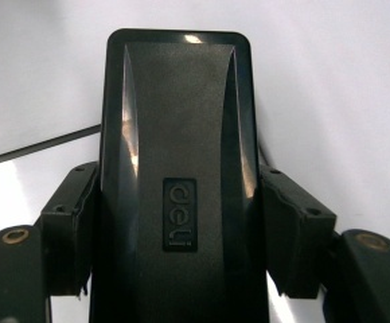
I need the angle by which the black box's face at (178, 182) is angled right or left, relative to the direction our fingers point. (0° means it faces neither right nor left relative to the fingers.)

Left by 1 degree.

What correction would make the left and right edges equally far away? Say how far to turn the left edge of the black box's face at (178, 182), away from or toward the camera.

Turn it away from the camera by 6 degrees.

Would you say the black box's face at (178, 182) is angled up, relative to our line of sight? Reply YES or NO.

YES

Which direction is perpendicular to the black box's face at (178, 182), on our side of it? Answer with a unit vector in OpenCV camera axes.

(0.16, -0.25, -0.96)

